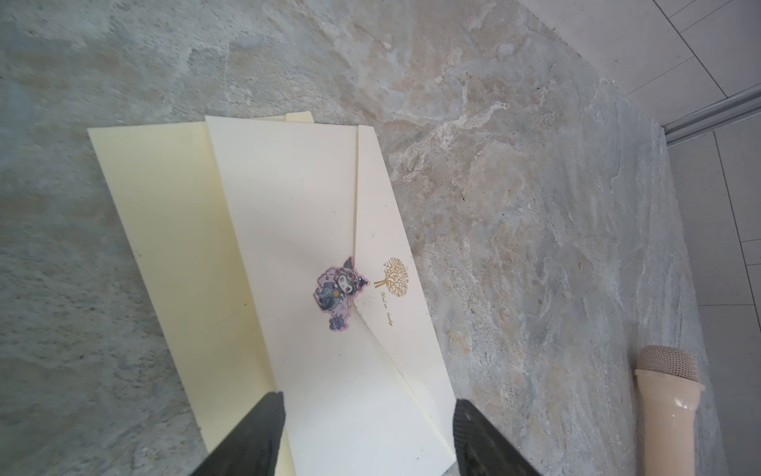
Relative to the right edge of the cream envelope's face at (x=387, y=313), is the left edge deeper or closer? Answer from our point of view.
closer
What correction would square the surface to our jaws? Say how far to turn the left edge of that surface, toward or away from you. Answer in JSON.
{"turn": "away", "degrees": 27}
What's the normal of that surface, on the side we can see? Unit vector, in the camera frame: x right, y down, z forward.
[0.51, -0.27, -0.82]
